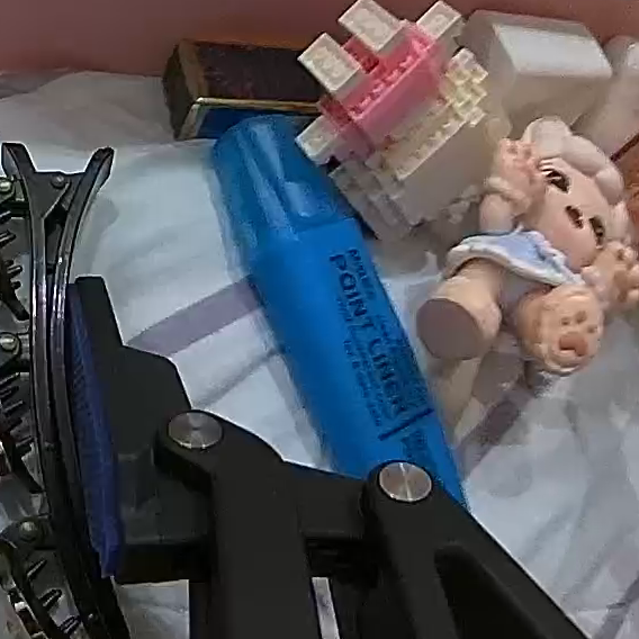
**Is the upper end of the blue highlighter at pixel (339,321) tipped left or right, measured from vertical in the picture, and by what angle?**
25° left

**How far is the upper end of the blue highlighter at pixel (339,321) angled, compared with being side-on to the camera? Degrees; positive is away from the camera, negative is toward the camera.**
7

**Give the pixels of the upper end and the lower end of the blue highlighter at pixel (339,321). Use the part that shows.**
(238,122) and (423,524)

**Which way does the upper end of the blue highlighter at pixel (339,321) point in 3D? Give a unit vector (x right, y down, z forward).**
[-0.44, -0.89, 0.12]

